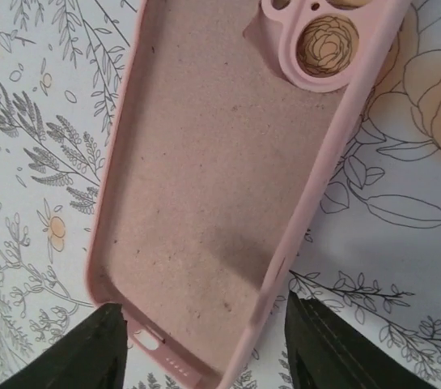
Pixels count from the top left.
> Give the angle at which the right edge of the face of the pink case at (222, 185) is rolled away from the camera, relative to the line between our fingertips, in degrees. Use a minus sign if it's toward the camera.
-26
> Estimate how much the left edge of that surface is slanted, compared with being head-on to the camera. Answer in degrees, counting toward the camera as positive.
-26
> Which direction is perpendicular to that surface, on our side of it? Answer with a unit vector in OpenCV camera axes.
(-0.43, 0.14, -0.89)
